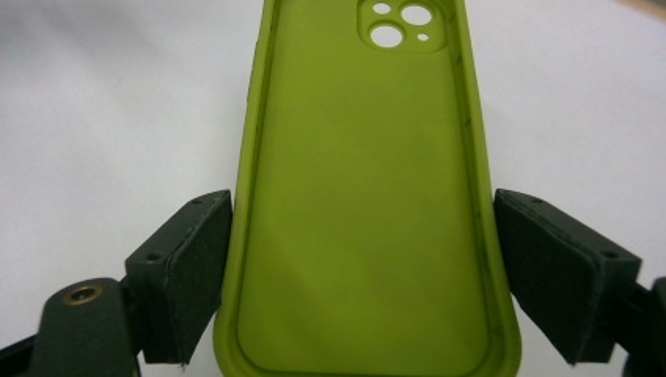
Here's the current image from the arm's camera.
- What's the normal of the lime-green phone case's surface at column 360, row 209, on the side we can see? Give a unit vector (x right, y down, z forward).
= [0.00, -0.39, -0.92]
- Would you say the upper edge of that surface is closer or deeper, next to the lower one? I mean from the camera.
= Deeper
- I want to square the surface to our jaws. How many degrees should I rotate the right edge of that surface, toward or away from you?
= 0°
